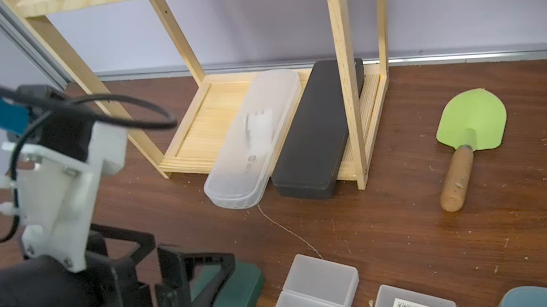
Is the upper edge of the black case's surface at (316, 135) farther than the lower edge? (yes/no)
Yes
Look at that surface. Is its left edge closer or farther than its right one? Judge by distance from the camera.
Farther
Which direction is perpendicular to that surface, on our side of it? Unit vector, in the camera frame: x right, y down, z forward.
x=-0.31, y=-0.71, z=-0.64
